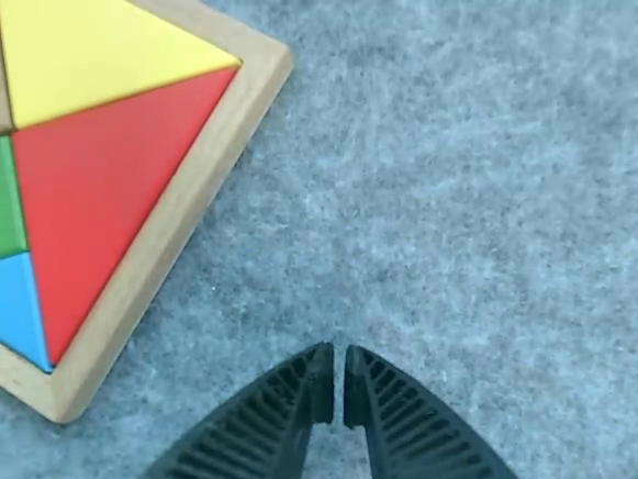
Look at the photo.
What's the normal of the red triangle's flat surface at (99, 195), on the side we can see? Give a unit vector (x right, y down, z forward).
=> (-0.13, -0.17, -0.98)
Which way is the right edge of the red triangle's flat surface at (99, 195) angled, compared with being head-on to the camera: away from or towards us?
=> Towards.
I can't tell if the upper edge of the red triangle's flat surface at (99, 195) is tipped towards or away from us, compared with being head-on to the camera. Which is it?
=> Away.
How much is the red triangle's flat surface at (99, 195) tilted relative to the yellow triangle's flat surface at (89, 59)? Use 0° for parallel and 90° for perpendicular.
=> 1 degree.
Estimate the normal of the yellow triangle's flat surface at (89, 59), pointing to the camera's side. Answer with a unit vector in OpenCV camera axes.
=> (-0.15, -0.18, -0.97)
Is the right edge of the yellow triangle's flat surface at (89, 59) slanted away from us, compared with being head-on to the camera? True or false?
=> False.
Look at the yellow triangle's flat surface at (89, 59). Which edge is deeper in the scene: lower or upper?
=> Upper.
